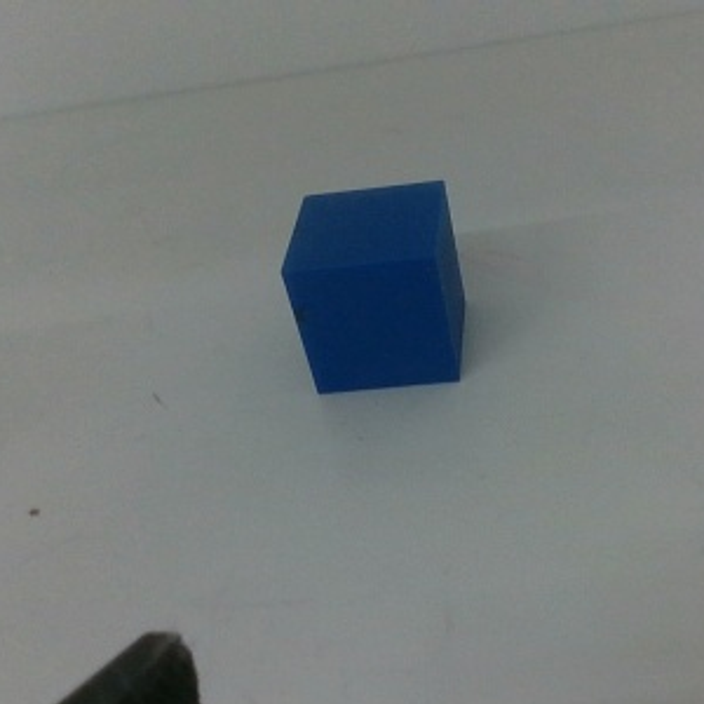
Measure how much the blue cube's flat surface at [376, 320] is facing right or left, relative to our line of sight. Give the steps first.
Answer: Normal (right, down, forward): [-0.08, 0.60, -0.80]
Result: 5 deg left
